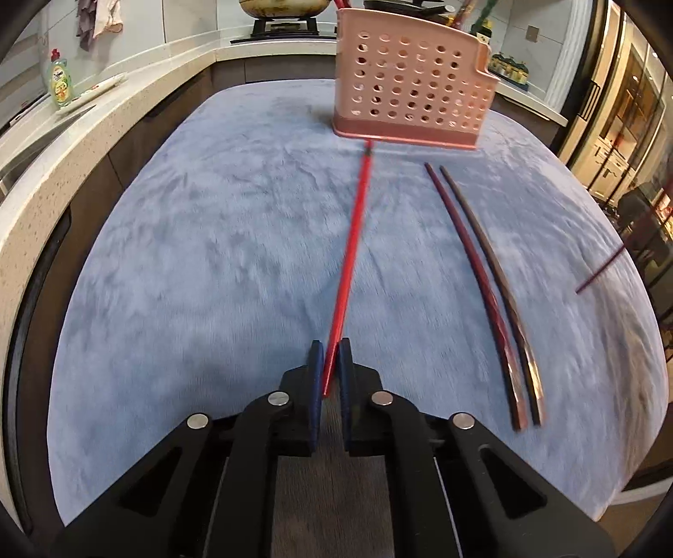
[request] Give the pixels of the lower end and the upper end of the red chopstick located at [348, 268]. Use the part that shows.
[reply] [322, 396] and [370, 139]
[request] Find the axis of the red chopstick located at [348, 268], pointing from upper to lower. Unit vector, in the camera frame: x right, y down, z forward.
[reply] [-0.17, 0.82, -0.55]
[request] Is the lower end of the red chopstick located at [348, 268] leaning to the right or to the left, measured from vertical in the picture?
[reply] Left
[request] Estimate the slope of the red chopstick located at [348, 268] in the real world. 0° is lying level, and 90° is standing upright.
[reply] 0°
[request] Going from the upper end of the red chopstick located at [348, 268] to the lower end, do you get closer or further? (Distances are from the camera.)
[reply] Closer
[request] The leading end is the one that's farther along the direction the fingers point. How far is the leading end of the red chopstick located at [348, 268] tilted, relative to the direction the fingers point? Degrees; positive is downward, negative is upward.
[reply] -41
